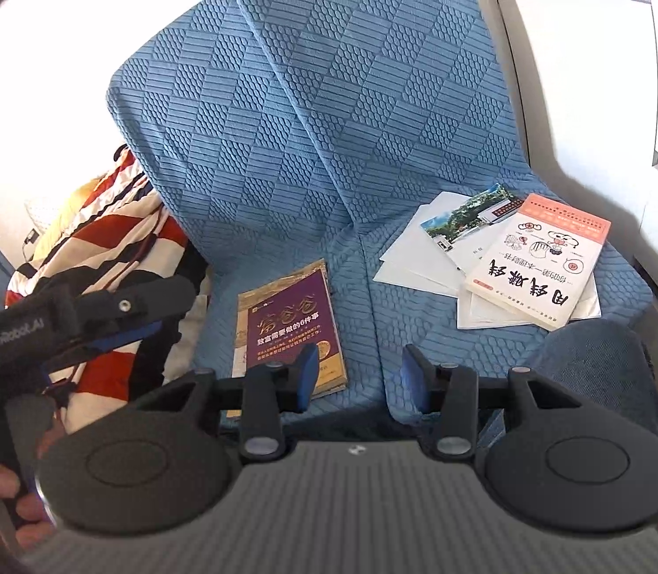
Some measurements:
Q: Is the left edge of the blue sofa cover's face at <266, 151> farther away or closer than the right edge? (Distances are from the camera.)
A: farther away
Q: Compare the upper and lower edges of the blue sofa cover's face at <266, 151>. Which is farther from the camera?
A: lower
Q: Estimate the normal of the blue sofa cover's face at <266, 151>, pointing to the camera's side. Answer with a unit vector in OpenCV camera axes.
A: (-0.13, 0.63, -0.76)
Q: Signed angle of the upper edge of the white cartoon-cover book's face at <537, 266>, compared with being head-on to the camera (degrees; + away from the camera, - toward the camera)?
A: 40
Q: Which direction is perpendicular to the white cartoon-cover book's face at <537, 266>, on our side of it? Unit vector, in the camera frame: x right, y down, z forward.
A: (-0.48, -0.61, -0.63)
